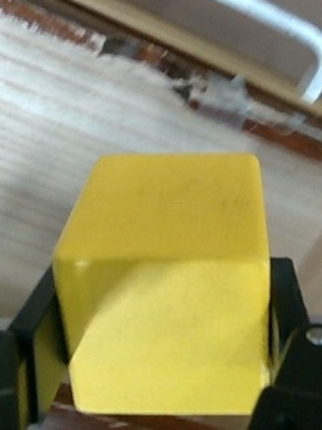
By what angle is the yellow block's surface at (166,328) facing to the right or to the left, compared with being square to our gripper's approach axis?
left by 5 degrees
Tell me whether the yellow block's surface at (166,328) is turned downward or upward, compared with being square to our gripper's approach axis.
down
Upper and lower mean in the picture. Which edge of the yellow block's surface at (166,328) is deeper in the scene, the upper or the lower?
lower
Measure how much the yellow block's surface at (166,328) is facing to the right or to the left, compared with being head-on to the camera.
left by 10 degrees
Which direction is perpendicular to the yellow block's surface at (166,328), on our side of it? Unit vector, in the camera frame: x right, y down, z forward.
x=-0.14, y=0.49, z=-0.86
